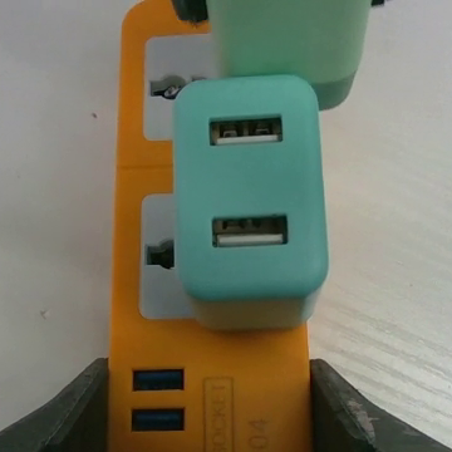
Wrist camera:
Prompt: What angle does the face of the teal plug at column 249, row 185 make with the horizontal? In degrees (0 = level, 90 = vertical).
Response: 5°

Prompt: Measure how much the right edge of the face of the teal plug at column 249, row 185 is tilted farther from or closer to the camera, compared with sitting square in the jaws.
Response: 4° closer

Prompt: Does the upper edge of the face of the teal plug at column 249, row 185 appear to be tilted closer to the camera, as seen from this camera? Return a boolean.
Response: false

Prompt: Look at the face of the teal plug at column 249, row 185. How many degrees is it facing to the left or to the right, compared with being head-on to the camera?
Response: 1° left

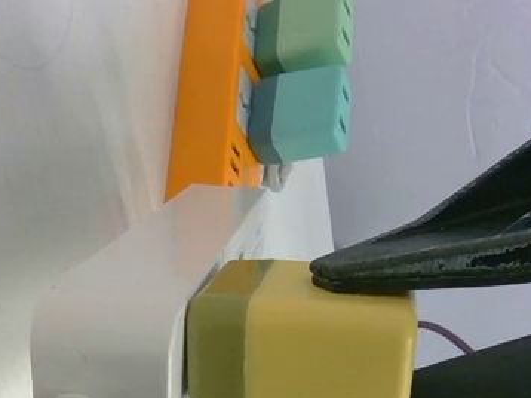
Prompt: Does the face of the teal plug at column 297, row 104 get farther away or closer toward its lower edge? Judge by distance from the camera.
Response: closer

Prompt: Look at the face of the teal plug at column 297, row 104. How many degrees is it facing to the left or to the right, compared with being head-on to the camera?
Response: 16° left

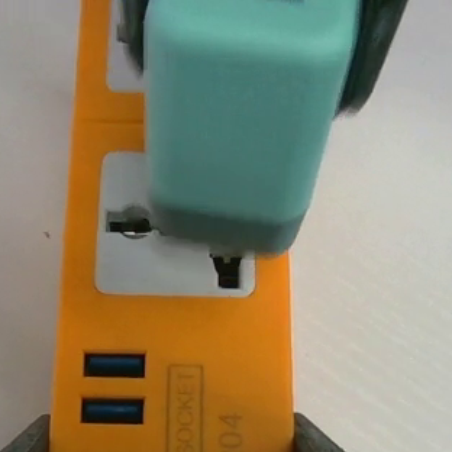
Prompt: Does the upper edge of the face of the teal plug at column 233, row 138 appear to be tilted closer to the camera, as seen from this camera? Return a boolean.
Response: true

